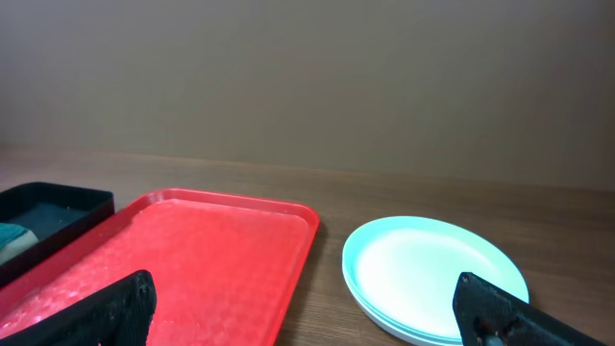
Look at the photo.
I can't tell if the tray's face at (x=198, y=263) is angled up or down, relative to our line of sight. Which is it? up
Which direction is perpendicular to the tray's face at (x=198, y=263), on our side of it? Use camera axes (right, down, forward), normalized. (-0.01, -0.91, -0.42)
